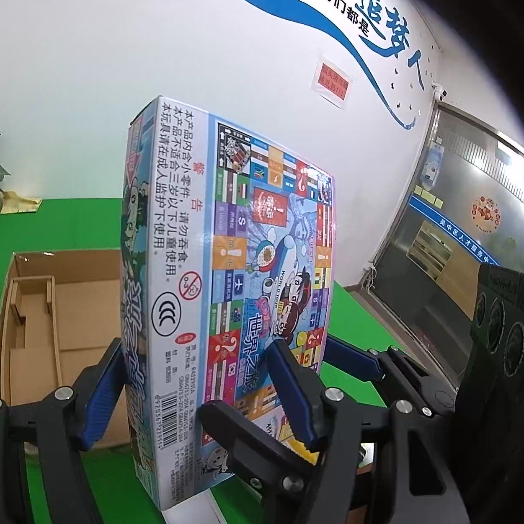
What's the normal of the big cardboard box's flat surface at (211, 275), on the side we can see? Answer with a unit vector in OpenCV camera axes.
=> [0.75, 0.06, -0.65]
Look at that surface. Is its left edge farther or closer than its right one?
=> Closer
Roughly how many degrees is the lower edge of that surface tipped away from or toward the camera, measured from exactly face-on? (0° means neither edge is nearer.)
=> Away from the camera by 8 degrees
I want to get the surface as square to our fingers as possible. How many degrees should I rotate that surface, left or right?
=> Turn it left by 34 degrees
